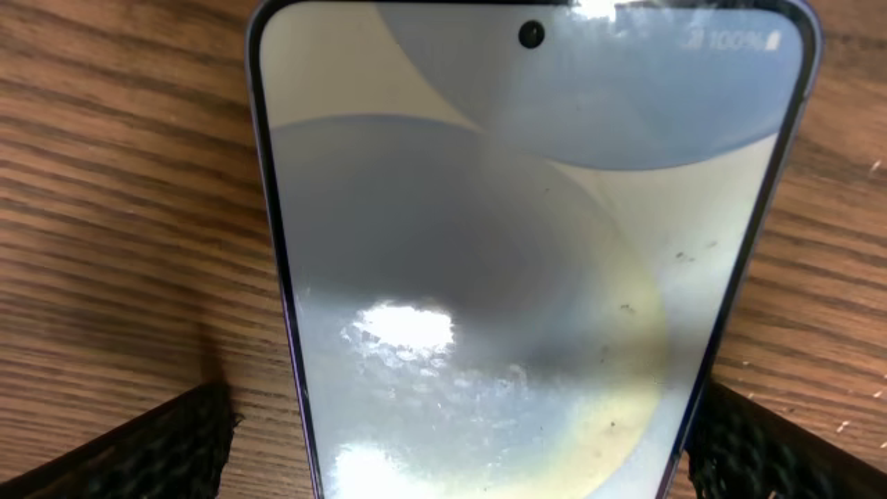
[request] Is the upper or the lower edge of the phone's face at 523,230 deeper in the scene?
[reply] The lower edge
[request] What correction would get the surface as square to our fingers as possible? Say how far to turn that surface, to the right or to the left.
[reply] Turn it to the right by 1 degree
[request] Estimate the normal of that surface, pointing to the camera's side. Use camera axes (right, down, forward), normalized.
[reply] (-0.03, 0.41, -0.91)
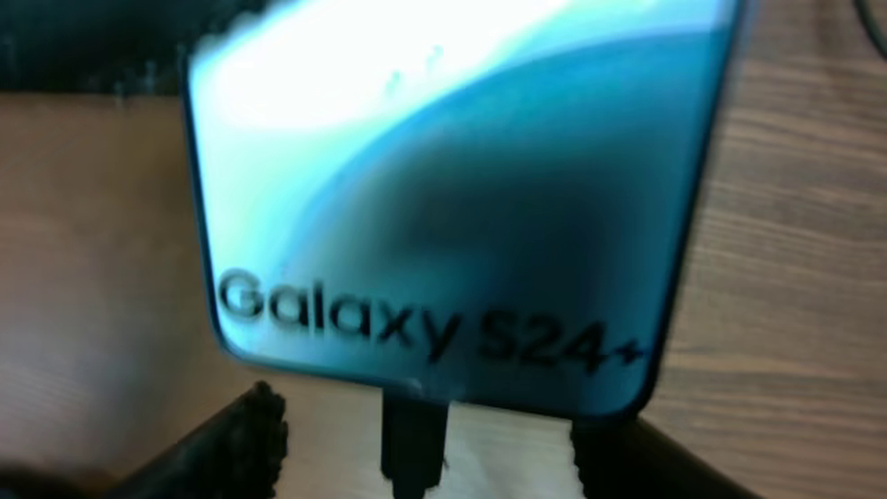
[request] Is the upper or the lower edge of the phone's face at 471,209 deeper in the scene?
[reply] The lower edge
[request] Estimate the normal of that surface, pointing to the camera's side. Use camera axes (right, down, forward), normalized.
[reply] (-0.17, 0.32, -0.93)
